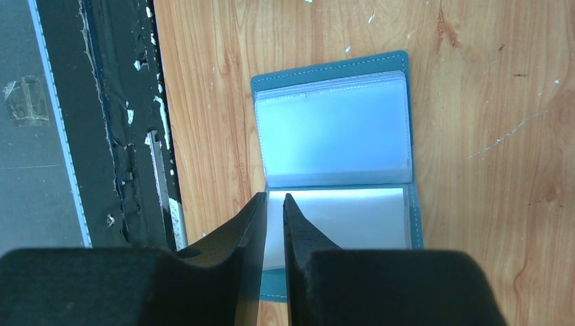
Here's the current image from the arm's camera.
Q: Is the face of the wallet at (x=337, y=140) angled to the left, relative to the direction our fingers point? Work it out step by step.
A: Normal (right, down, forward): (-0.29, 0.19, -0.94)
Fingers: (0.00, -0.77, 0.64)
Result: yes
